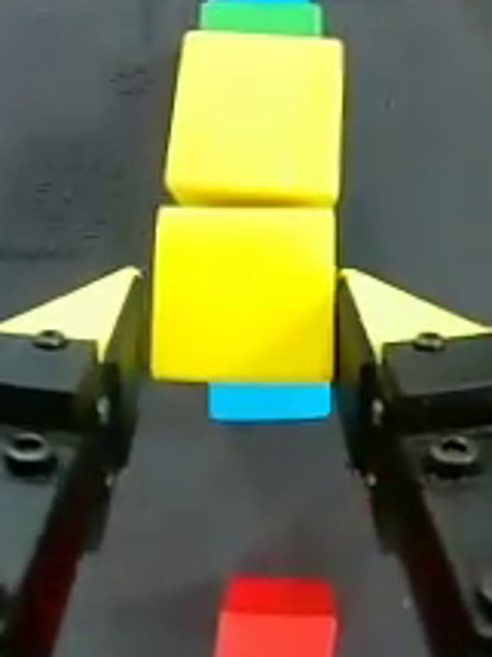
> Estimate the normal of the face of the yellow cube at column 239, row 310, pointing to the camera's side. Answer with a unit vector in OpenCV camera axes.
(0.01, 0.09, -1.00)
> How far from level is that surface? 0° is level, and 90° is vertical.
7°
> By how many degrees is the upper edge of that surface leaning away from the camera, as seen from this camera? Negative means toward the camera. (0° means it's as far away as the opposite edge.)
-4
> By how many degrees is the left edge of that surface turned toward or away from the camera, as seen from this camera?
0°
